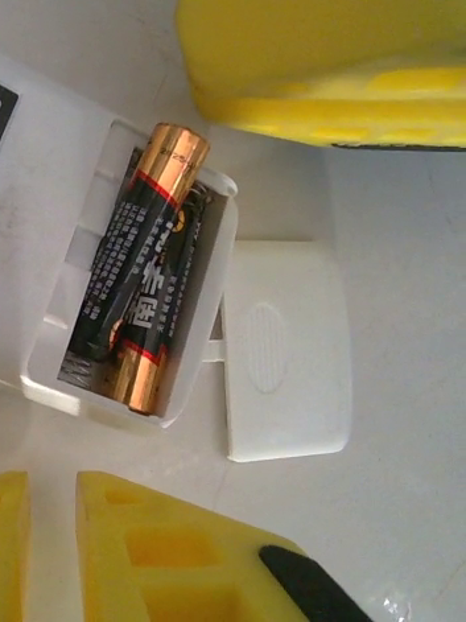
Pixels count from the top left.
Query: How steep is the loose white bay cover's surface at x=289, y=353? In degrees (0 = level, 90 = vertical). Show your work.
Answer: Normal (right, down, forward): [0.55, -0.07, -0.83]
Up: [0.63, -0.07, -0.77]
Result: 6°
